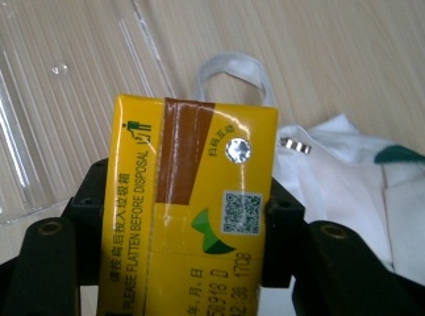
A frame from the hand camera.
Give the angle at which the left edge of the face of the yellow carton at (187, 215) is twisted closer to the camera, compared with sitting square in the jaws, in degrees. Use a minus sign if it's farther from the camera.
-2
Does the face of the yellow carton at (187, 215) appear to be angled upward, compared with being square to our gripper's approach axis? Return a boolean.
True
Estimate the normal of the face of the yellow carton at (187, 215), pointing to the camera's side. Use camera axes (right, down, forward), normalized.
(0.19, 0.00, -0.98)
